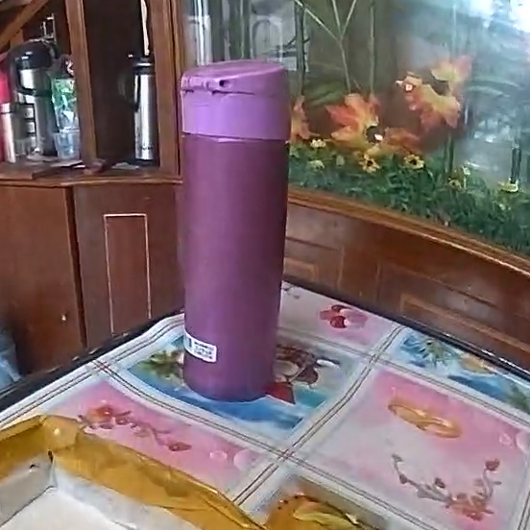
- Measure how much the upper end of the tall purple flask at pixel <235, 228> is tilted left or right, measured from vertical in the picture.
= Right by 1 degree.
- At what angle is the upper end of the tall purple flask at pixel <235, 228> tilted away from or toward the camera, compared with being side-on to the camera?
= Toward by 15 degrees.
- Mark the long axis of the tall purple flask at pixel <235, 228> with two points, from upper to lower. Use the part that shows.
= <234, 57> and <228, 402>
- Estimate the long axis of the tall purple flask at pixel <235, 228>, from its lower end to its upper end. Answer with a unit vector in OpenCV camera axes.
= x=0.08, y=-0.95, z=-0.29
